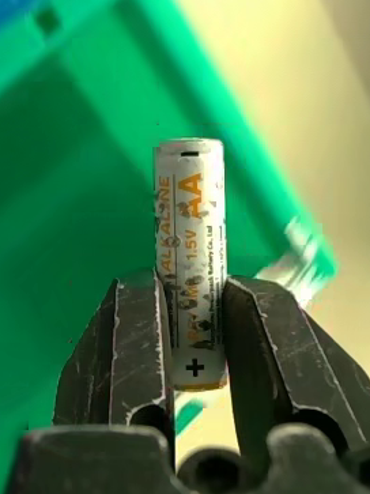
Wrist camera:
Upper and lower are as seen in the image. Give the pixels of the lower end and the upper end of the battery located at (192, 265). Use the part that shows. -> (200, 390) and (183, 139)
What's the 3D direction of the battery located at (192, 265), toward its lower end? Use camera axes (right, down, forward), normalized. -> [0.07, 1.00, -0.01]
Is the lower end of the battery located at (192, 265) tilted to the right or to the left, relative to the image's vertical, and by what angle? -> 4° to the right
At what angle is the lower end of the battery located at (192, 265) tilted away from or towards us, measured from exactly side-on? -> 2° away from us
